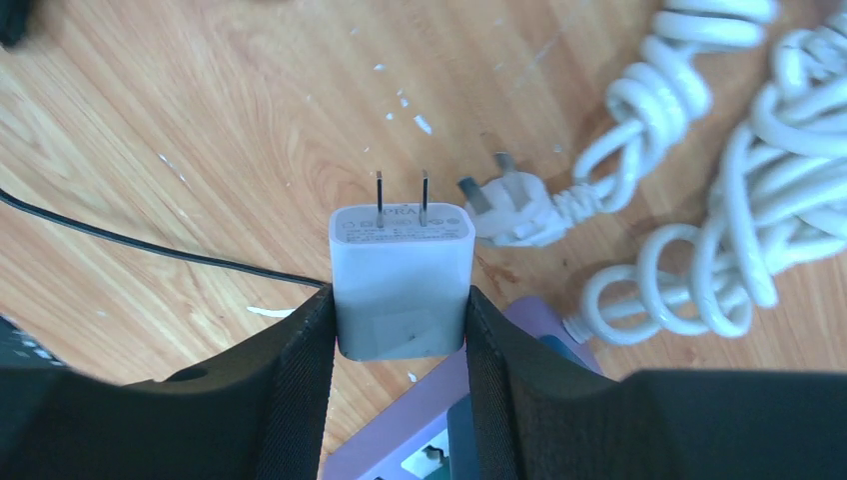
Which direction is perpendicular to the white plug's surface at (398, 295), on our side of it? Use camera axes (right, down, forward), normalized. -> x=0.12, y=0.44, z=-0.89
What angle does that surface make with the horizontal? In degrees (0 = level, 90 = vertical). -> 5 deg
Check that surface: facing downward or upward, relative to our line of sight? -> Down
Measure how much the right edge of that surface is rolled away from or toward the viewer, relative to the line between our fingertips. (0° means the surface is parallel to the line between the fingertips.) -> Away by 6 deg
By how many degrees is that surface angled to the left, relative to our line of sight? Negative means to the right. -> -4
